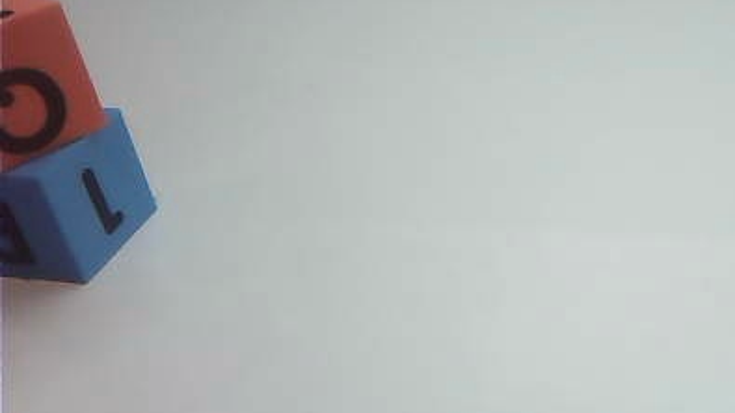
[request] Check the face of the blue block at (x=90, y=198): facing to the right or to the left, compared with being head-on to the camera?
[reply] Right
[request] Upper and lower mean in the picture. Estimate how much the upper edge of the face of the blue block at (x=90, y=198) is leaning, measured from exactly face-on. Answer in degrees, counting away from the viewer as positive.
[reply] -5
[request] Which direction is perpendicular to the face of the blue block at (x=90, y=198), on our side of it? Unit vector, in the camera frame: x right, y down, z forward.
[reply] x=0.92, y=0.06, z=-0.39
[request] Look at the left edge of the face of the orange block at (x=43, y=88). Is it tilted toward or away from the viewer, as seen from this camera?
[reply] Toward
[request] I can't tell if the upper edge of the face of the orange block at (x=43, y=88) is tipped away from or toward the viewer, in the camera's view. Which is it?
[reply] Toward
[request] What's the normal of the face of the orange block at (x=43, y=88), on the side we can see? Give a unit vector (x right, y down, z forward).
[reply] x=0.74, y=0.31, z=-0.60
